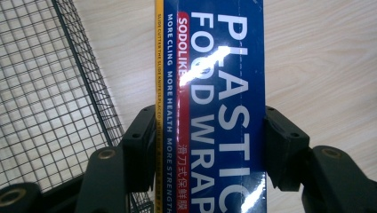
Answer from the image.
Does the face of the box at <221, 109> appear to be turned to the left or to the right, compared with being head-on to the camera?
right
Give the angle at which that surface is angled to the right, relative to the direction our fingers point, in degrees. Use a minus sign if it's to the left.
7
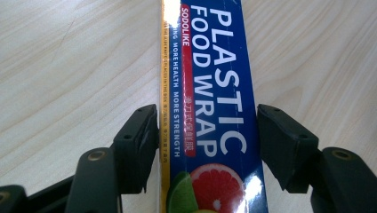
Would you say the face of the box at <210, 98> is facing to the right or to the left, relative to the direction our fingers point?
right
